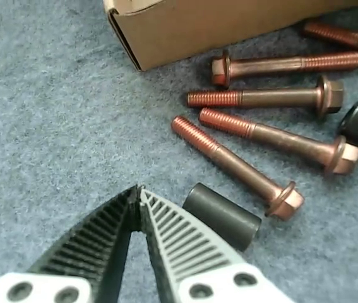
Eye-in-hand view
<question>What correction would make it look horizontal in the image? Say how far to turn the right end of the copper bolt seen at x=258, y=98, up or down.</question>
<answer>turn it 1° down</answer>
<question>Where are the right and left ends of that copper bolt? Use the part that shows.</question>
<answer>x=342, y=96 and x=187, y=100</answer>
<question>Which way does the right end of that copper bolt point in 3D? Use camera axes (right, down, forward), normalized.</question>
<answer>[0.97, 0.03, -0.24]</answer>
